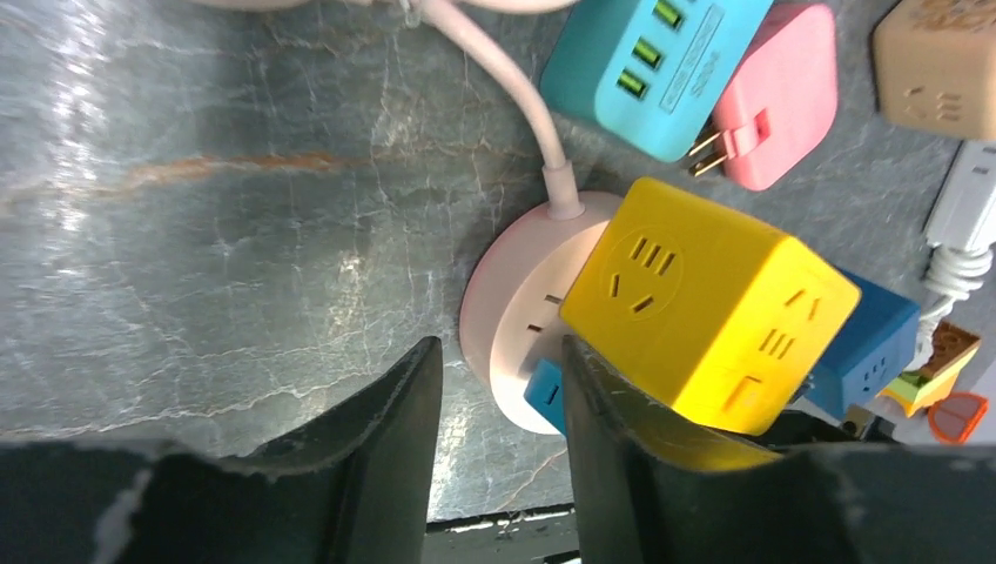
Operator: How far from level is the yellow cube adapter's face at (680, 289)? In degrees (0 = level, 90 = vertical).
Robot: 85 degrees
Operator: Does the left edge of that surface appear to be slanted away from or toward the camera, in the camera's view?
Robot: Away
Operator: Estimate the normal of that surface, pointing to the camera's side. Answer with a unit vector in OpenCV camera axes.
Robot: (-0.72, -0.24, -0.66)
